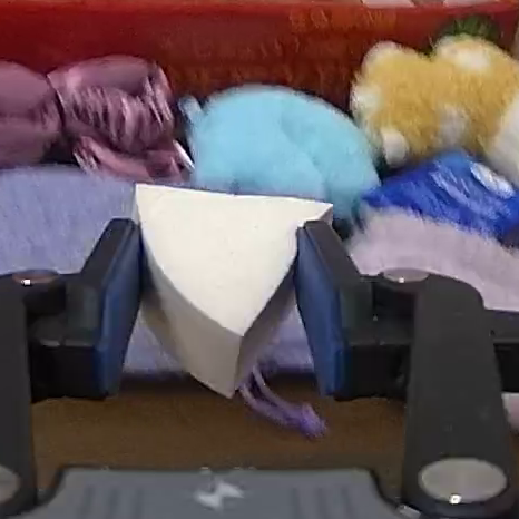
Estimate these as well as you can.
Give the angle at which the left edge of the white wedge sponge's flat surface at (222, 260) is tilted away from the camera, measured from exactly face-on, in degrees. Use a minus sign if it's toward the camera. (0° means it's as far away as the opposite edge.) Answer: -5
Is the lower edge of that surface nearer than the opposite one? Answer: Yes.
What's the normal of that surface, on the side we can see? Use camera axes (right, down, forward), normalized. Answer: x=0.10, y=-0.60, z=-0.79
